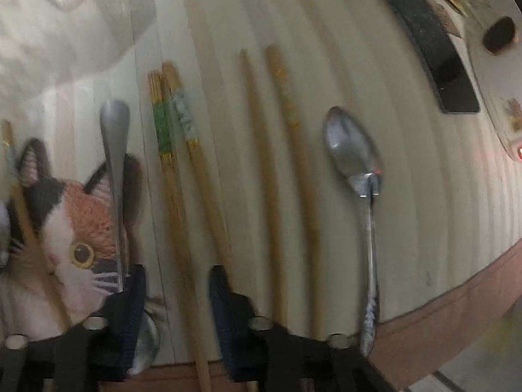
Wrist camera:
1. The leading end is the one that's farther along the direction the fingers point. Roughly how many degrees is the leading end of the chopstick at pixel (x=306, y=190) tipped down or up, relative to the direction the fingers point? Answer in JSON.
{"direction": "up", "degrees": 72}
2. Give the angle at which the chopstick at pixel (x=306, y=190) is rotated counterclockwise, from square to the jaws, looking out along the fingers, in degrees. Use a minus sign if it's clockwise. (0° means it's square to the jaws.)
8
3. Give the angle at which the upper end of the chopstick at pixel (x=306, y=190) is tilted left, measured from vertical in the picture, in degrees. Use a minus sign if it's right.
9
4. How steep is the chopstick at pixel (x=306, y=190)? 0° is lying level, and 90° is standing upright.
0°
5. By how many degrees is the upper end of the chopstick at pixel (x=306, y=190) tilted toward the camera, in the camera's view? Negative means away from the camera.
-3
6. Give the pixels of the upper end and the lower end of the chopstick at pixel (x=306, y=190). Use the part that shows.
(x=269, y=45) and (x=315, y=339)
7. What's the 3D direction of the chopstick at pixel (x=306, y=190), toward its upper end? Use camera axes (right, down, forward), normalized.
x=-0.15, y=-0.99, z=0.05
